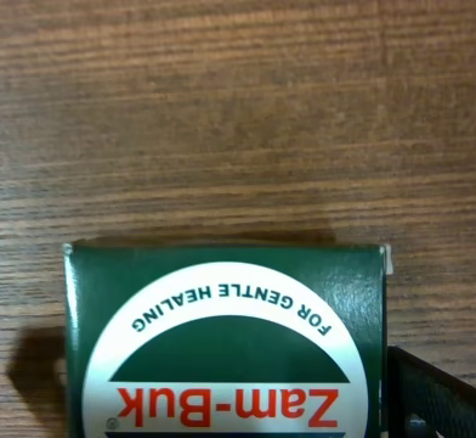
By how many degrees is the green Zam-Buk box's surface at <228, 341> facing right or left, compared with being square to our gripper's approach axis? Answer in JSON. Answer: {"direction": "left", "degrees": 1}
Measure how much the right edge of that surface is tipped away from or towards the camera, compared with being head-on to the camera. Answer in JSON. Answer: {"direction": "away", "degrees": 5}
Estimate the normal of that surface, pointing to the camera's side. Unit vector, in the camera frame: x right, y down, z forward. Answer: [0.10, -0.01, -0.99]
